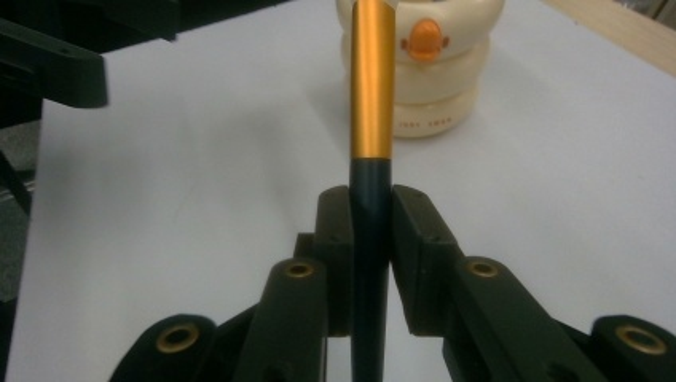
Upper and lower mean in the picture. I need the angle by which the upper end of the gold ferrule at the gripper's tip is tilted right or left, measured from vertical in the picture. 2 degrees right
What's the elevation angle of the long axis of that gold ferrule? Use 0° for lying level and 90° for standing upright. 37 degrees
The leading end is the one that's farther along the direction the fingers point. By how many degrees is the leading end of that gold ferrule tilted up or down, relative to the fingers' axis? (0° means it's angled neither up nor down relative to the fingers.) 74 degrees up
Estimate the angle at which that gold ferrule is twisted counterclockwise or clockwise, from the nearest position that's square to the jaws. 1 degree clockwise
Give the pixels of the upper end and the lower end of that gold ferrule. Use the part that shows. column 375, row 0 and column 371, row 158
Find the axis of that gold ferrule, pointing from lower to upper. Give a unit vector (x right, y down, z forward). (0.03, -1.00, -0.04)
